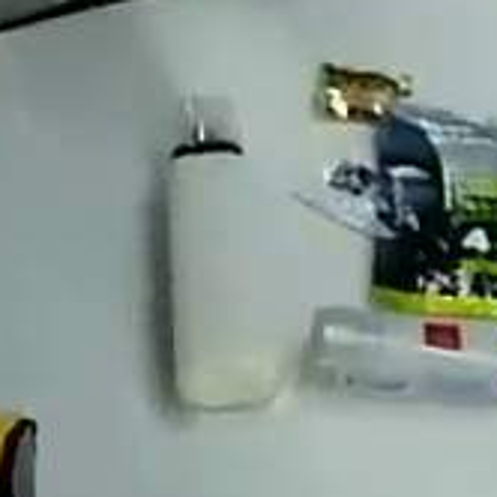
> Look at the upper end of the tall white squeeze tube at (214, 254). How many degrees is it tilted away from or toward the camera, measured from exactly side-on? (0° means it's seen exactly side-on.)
Away from the camera by 42 degrees.
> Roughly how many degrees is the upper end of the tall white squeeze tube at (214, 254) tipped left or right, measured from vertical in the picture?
Left by 4 degrees.
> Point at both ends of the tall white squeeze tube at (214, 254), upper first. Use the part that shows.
(205, 99) and (226, 408)
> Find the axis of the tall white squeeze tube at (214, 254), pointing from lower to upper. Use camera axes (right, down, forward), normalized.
[-0.09, -0.76, 0.64]
